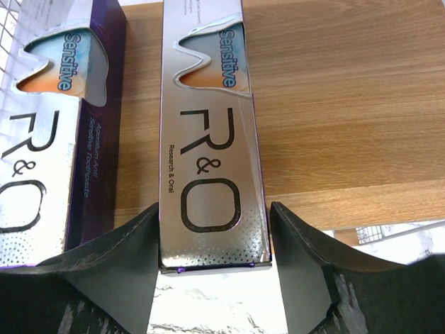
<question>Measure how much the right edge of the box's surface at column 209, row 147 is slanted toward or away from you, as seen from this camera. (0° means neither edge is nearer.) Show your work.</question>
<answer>Normal (right, down, forward): (-0.07, -0.36, -0.93)
Result: Toward by 7 degrees.</answer>
